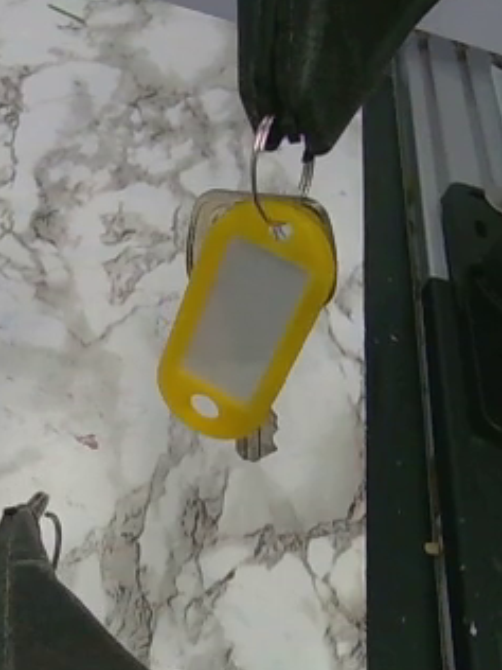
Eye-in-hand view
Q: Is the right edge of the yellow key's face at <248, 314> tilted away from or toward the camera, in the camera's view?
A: toward the camera
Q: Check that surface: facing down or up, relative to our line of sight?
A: down
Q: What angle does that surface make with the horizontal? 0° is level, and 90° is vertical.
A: 81°
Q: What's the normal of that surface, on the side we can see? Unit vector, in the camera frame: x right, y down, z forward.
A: x=-0.32, y=0.38, z=-0.87
